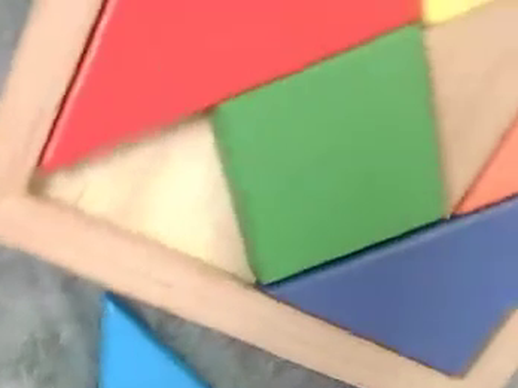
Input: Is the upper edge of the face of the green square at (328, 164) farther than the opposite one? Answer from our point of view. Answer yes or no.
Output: No.
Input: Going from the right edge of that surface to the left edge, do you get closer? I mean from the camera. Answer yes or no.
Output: Yes.
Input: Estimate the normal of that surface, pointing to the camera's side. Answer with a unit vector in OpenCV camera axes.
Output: x=0.32, y=0.22, z=-0.92
